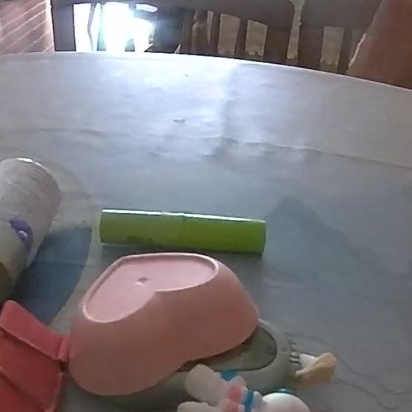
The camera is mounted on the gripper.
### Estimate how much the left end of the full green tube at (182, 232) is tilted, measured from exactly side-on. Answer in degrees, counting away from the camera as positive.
2

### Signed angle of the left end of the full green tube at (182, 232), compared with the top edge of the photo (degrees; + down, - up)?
-5

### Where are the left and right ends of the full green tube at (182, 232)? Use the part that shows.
(98, 225) and (266, 241)

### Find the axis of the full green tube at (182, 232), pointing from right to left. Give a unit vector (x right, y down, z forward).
[-1.00, -0.10, -0.01]

